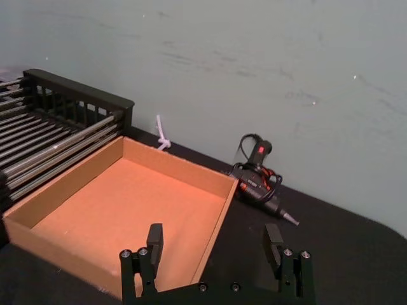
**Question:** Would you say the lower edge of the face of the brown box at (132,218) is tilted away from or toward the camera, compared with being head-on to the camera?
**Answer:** Toward the camera

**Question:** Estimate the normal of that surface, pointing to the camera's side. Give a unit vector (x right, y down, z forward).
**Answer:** [0.19, -0.84, -0.51]

